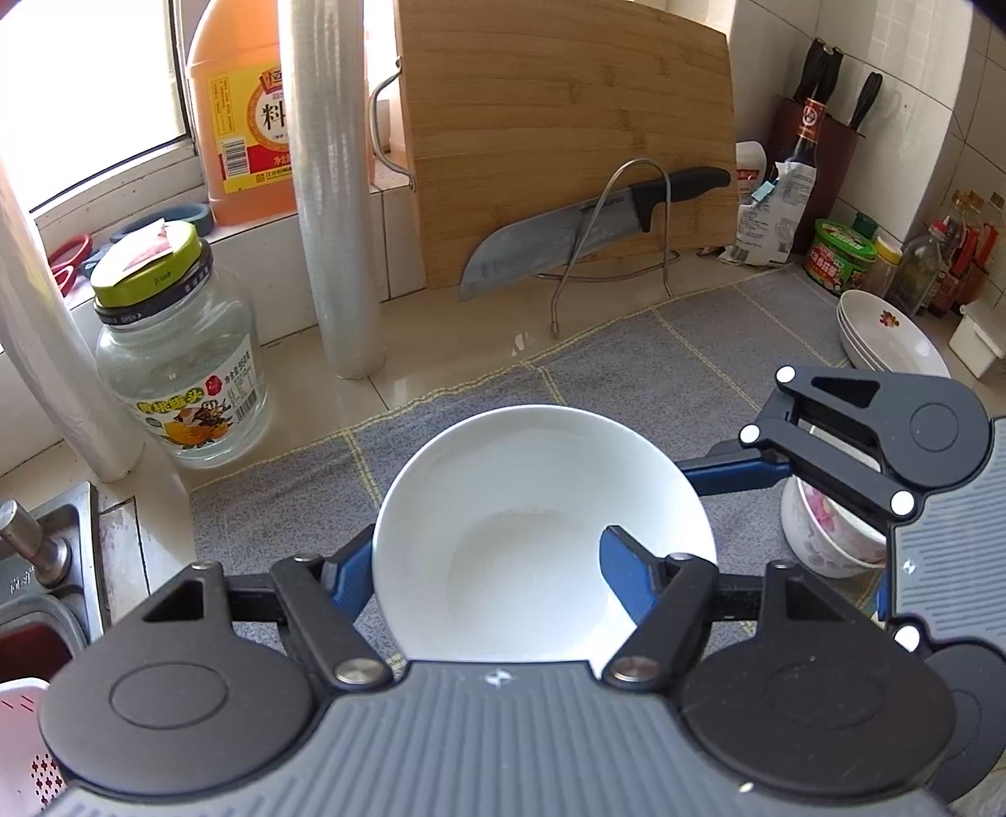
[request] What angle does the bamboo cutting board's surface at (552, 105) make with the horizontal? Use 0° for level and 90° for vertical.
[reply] 68°.
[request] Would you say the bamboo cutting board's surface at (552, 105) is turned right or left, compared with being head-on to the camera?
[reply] Right.
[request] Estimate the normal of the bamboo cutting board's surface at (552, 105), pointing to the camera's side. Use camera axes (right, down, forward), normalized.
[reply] x=0.45, y=0.38, z=-0.81
